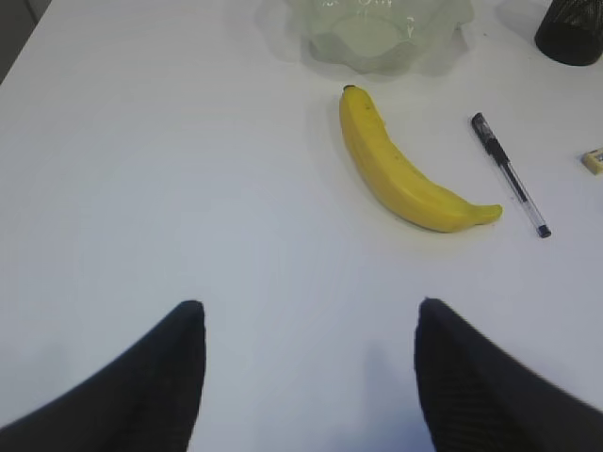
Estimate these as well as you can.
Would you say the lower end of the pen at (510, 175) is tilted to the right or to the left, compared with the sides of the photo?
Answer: Right.
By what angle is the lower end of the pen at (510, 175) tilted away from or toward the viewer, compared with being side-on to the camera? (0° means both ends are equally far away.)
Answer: 25 degrees toward.
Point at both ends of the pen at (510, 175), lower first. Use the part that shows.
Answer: (548, 236) and (474, 115)
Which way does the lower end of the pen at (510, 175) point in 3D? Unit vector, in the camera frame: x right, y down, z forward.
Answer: [0.25, 0.84, -0.48]
